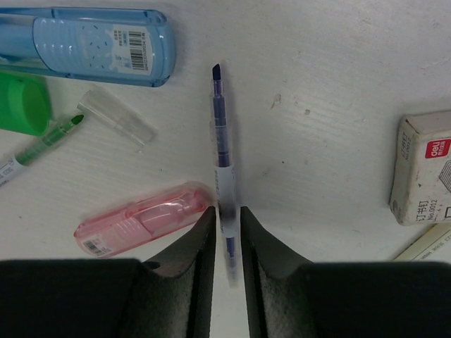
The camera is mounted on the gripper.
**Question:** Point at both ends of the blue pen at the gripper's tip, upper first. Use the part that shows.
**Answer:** column 215, row 64 and column 233, row 279

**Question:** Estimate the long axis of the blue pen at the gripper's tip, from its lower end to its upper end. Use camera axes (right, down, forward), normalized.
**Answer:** (-0.07, -0.84, -0.53)

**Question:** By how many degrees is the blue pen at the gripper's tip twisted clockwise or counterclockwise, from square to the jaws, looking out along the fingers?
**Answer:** counterclockwise by 3°

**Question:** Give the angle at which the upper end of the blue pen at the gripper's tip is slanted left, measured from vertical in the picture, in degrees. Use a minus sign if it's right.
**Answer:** 5

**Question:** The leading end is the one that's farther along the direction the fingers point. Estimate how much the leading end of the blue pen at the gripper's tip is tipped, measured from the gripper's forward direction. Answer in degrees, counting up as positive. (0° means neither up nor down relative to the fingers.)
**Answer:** 73

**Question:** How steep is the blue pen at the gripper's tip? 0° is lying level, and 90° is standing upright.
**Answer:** 1°

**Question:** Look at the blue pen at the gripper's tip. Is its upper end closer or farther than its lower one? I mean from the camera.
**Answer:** closer

